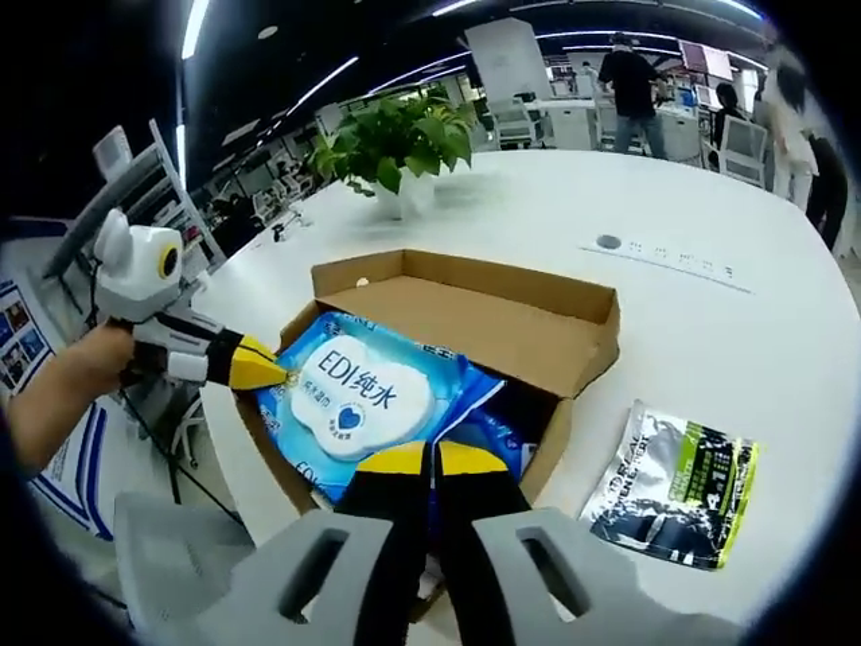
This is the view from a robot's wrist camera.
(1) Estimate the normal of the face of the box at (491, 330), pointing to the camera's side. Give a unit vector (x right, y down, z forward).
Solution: x=0.02, y=-0.93, z=-0.37
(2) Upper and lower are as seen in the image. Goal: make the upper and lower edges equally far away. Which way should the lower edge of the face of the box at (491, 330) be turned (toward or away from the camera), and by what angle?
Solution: Turn it away from the camera by 68 degrees
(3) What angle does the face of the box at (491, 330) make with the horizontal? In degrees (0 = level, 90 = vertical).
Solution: 29 degrees
